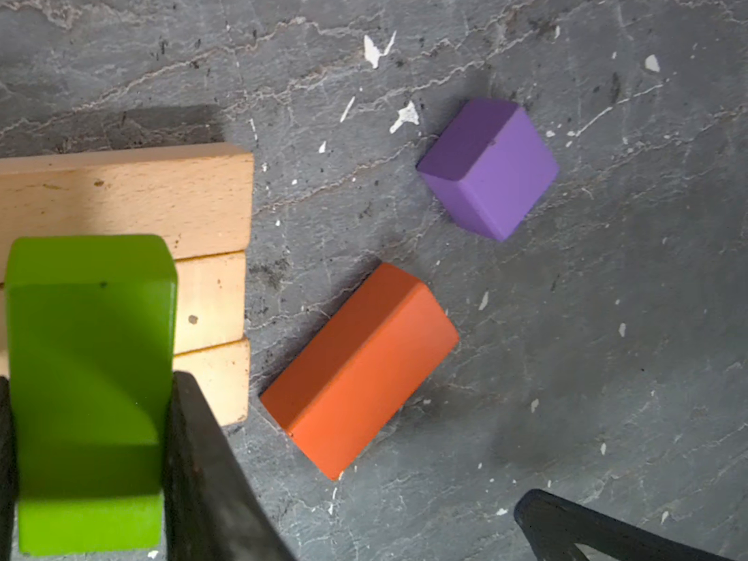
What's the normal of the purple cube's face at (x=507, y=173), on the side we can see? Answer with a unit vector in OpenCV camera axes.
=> x=0.68, y=0.39, z=-0.62
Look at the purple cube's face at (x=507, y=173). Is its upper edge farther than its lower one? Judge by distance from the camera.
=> Nope
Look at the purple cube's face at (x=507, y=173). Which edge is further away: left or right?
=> Right
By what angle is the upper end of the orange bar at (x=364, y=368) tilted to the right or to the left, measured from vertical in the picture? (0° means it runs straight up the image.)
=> Right by 40°
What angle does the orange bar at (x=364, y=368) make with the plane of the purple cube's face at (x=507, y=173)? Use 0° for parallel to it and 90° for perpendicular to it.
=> 0°
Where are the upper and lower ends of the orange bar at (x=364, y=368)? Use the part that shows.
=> (x=430, y=288) and (x=299, y=447)
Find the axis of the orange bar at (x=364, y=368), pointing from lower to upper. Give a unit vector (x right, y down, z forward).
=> x=0.61, y=-0.76, z=0.20
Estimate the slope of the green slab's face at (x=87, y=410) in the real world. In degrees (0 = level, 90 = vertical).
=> 12°
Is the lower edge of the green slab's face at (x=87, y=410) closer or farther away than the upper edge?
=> Farther away
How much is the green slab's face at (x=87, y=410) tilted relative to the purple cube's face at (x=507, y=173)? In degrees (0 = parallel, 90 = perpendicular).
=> 12°
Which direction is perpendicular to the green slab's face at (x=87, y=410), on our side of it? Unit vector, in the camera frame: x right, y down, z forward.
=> x=0.52, y=0.48, z=-0.71
